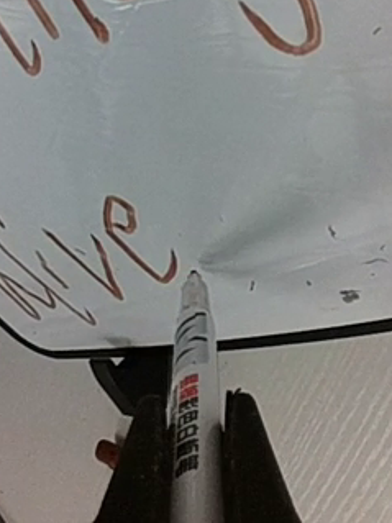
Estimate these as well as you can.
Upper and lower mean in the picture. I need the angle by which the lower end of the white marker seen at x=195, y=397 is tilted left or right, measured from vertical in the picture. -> Right by 2°.
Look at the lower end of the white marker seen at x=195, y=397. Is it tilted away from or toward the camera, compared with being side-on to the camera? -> Toward the camera.
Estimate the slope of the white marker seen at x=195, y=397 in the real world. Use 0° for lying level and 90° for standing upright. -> 42°.
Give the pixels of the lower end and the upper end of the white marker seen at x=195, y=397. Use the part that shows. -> x=199, y=522 and x=192, y=272
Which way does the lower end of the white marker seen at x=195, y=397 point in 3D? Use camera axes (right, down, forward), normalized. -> x=0.01, y=0.30, z=-0.95
